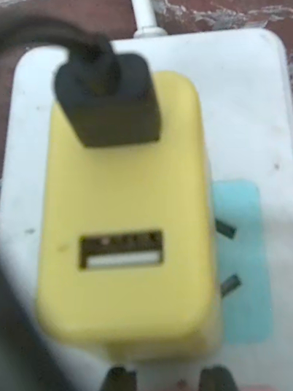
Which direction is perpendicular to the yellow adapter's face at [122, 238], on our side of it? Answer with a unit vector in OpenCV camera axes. (-0.13, -0.28, -0.95)
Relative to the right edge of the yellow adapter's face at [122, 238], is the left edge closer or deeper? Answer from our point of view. Deeper
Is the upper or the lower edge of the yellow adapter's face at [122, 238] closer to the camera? Lower
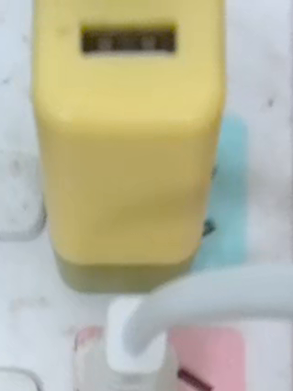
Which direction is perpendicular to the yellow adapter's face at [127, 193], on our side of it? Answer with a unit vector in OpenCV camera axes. (0.00, 0.84, -0.55)
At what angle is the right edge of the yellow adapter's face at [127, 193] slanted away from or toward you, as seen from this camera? Toward by 1 deg
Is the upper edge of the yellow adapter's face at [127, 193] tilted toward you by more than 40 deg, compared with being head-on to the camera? Yes
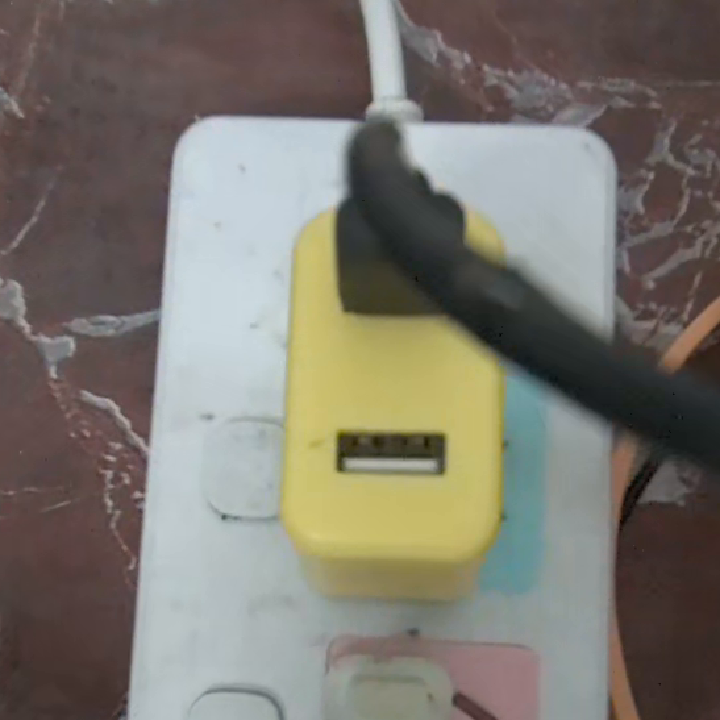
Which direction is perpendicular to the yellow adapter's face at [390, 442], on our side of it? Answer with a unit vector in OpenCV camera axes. (-0.04, -0.30, -0.95)
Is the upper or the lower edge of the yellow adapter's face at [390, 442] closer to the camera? Lower
